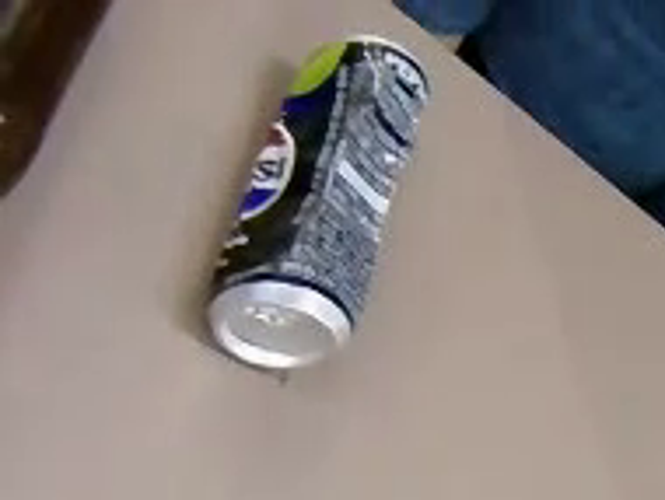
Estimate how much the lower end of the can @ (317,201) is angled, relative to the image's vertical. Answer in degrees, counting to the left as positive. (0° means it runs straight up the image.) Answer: 18
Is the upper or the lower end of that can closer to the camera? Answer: lower
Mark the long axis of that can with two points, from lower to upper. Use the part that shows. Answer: (270,368) and (375,38)
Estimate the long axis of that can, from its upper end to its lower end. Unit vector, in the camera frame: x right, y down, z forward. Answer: x=-0.21, y=0.86, z=-0.46
